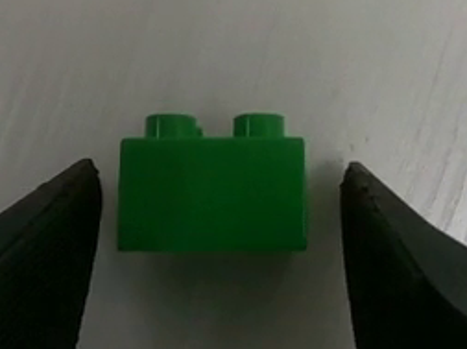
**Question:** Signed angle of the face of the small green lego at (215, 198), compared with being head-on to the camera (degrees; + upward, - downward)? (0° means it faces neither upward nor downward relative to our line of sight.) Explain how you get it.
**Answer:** Normal (right, down, forward): [-0.03, -0.05, -1.00]
Result: 1

